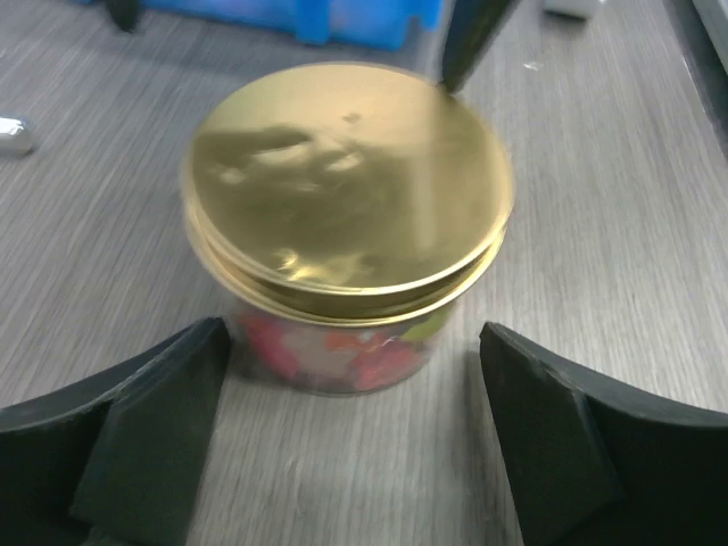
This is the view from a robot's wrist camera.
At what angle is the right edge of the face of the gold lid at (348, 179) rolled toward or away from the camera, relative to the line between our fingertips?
4 deg away

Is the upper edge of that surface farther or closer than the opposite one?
Farther

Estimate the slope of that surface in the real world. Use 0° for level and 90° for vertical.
3 deg

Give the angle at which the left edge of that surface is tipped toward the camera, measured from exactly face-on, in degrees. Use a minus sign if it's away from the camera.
4

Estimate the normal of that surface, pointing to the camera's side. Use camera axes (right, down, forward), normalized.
[0.08, -0.49, -0.87]

